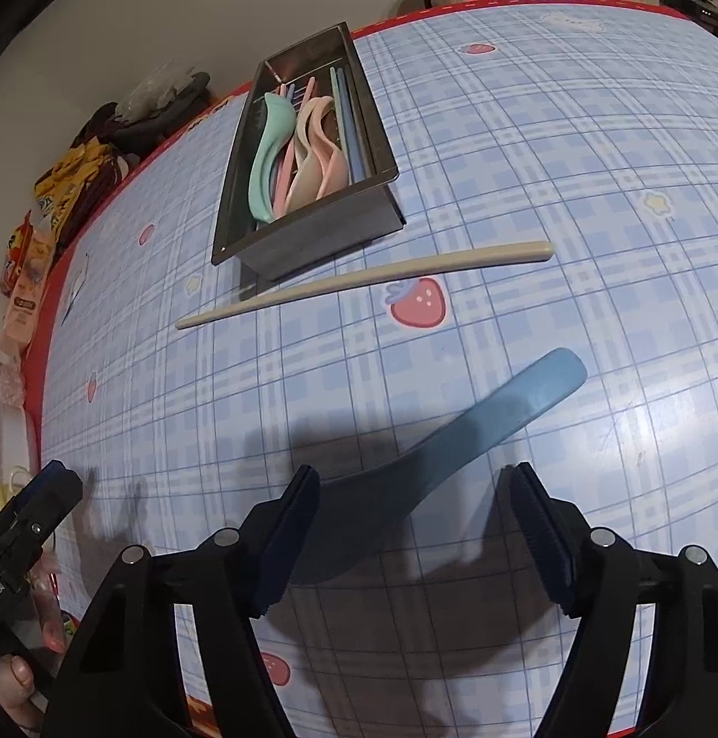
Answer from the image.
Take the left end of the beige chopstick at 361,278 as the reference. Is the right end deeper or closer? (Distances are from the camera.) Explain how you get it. Ends: right 553,250; left 175,328
Axis, left to right (right, down, forward): x=0.91, y=-0.10, z=-0.41
Result: Closer.
